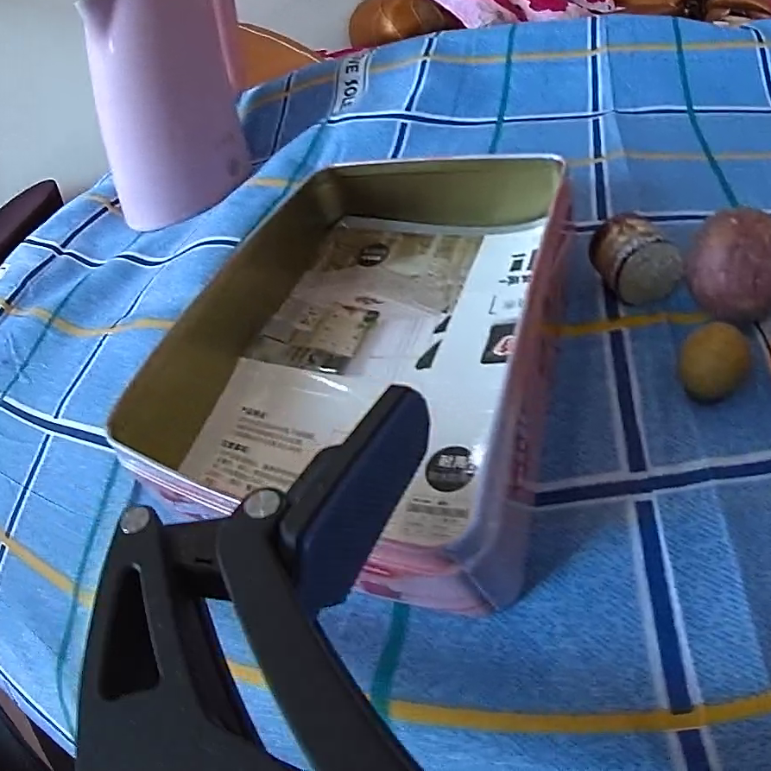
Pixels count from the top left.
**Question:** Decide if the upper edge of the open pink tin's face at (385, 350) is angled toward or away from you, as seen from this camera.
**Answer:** Away from me

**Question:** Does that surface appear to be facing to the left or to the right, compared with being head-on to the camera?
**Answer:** To the left

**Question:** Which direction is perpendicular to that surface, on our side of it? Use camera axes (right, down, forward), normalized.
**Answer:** x=-0.31, y=-0.65, z=-0.70

